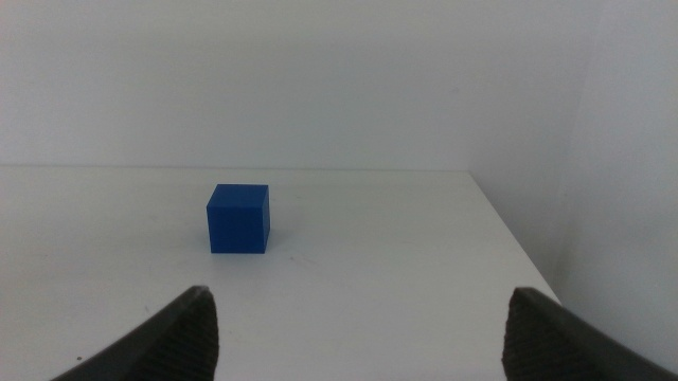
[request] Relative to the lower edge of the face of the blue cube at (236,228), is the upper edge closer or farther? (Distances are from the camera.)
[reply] closer
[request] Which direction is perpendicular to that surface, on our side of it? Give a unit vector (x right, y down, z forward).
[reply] [0.04, 0.52, -0.85]
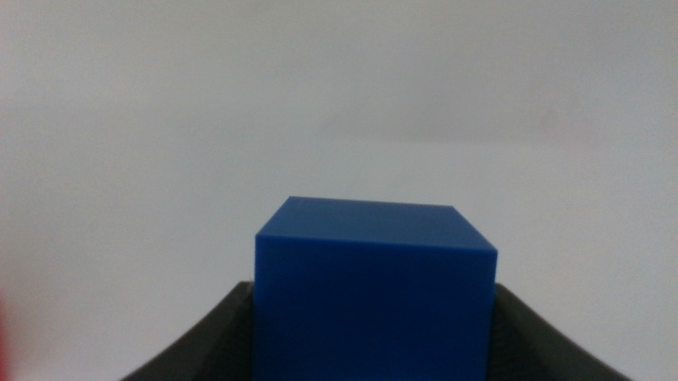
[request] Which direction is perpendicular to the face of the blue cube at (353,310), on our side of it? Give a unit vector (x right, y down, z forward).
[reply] [0.08, 0.02, -1.00]
